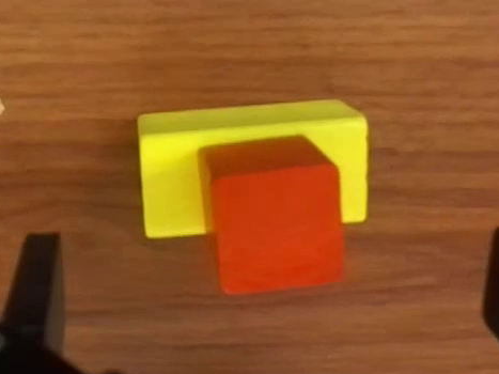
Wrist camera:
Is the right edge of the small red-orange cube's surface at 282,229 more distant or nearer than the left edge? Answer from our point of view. more distant
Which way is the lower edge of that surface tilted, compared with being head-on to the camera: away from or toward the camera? away from the camera
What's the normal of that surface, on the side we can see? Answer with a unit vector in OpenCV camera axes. [0.13, 0.25, -0.96]
